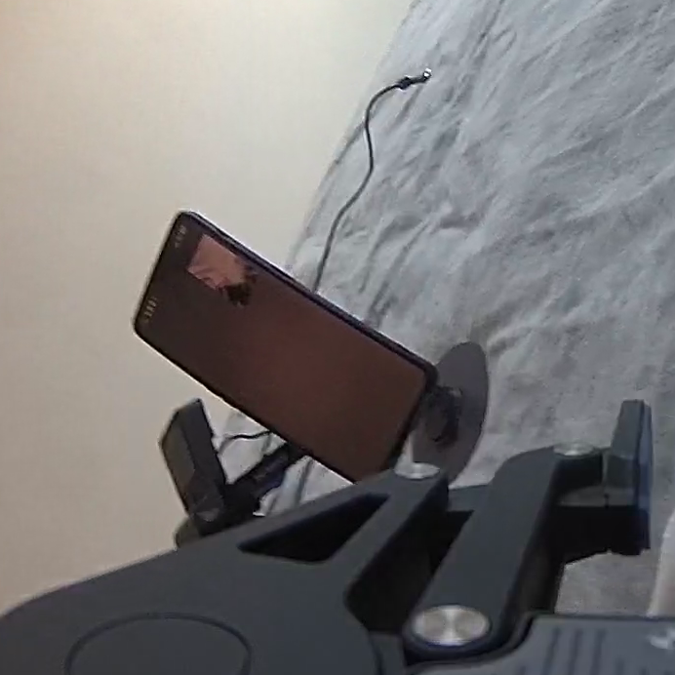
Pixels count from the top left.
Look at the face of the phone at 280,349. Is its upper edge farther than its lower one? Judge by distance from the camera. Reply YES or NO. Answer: NO
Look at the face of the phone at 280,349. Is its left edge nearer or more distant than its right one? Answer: more distant
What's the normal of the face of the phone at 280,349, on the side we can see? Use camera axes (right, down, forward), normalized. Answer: [-0.31, 0.16, -0.94]
